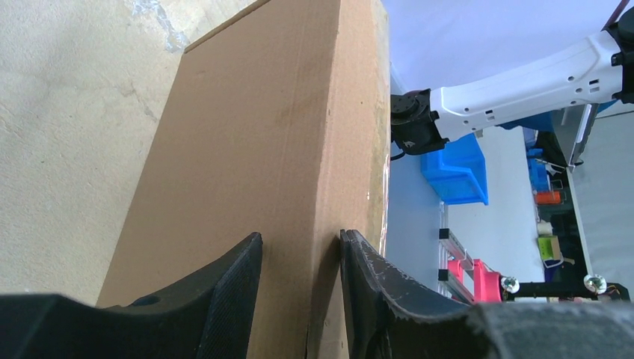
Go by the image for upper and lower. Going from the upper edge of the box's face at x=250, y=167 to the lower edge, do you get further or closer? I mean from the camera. Closer
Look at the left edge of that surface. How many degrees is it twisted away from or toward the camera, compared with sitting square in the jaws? 35° away
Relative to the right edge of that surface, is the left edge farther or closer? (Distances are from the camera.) Farther
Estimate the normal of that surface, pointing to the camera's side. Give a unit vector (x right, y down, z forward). (-0.58, -0.36, -0.73)
